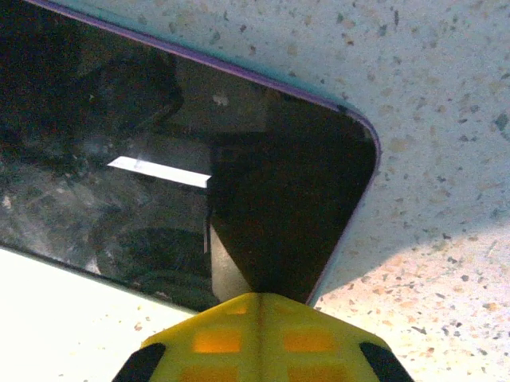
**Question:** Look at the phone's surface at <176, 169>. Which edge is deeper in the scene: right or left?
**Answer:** left

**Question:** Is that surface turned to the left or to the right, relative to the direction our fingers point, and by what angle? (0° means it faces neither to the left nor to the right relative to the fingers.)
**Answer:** left by 5 degrees

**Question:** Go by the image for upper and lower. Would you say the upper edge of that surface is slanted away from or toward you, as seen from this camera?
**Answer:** toward

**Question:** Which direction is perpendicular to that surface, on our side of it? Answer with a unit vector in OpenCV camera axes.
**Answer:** [-0.10, 0.30, -0.95]

